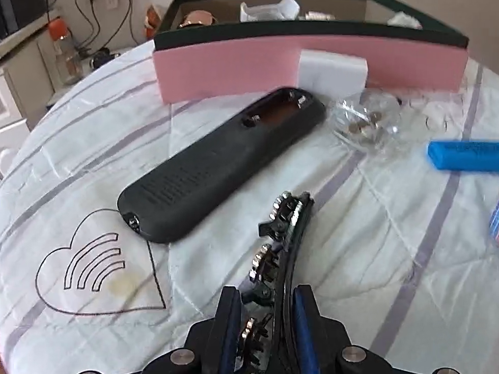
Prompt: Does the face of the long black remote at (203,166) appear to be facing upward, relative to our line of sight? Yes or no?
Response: Yes

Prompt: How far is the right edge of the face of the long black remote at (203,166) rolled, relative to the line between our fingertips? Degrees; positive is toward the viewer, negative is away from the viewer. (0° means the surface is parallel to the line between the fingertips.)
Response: 0

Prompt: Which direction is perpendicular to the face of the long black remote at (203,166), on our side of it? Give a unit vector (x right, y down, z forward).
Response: [-0.02, -0.69, -0.73]

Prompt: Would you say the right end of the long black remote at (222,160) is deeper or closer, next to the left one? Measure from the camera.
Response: Deeper

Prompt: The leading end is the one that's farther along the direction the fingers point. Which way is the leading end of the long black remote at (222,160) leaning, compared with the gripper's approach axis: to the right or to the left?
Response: To the right

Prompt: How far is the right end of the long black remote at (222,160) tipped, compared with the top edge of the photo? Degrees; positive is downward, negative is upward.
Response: -38

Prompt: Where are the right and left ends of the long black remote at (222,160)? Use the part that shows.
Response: (313,91) and (134,233)

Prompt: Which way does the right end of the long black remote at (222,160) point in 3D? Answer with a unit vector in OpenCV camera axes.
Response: [0.62, -0.57, 0.53]

